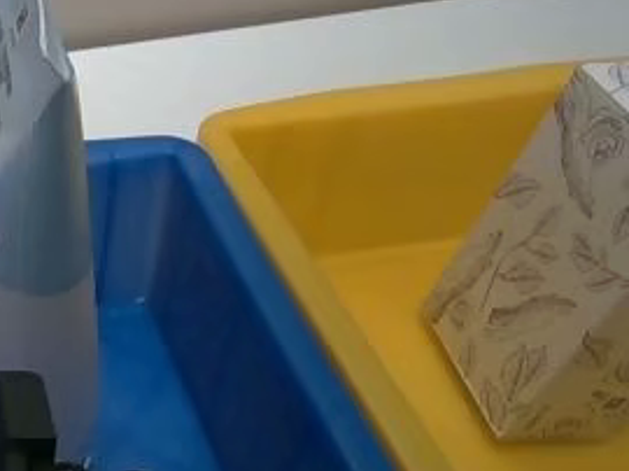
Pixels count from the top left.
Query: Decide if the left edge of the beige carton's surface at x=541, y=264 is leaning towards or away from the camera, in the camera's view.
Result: away from the camera
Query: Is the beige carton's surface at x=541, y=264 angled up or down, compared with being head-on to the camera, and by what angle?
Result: 3° up
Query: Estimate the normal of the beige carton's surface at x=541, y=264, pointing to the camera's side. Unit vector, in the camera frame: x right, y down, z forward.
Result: (-0.89, -0.04, -0.45)
